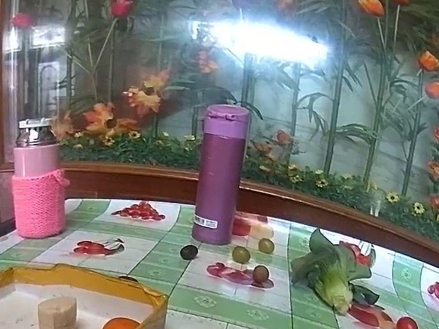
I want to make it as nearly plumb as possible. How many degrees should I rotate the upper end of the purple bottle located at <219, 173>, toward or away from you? 0°
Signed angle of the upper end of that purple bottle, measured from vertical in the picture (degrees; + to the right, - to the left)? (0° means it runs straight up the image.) 7
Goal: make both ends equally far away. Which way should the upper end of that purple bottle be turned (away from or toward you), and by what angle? turn it 8° away from me
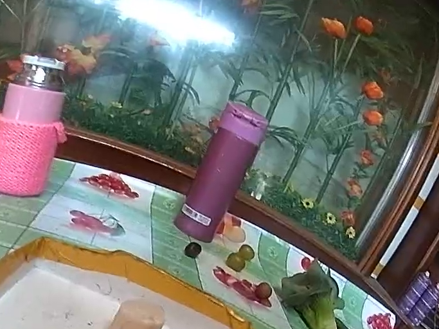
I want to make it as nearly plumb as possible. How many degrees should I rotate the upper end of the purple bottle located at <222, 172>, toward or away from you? turn it 1° toward me
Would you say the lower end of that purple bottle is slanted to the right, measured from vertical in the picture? no
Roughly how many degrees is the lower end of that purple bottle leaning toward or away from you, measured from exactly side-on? 5° away from me
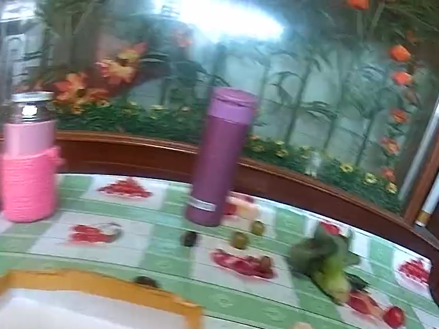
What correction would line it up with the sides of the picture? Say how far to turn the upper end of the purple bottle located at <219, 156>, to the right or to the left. turn it 15° to the left
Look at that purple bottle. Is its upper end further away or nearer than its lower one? nearer
